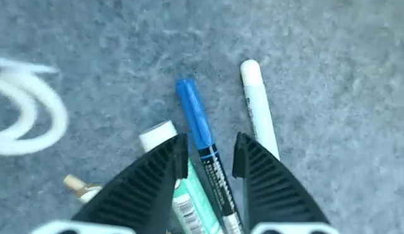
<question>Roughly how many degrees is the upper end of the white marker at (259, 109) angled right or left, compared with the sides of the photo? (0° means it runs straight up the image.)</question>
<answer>Left by 14 deg.</answer>
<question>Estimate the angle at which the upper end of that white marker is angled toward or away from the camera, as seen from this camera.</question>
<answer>Toward by 4 deg.</answer>
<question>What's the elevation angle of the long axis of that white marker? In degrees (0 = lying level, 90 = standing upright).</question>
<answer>4 deg.</answer>
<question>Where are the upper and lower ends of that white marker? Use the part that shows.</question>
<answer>(247, 60) and (271, 160)</answer>
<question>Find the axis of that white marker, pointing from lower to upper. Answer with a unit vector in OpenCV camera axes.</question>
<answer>[-0.23, -0.97, -0.05]</answer>
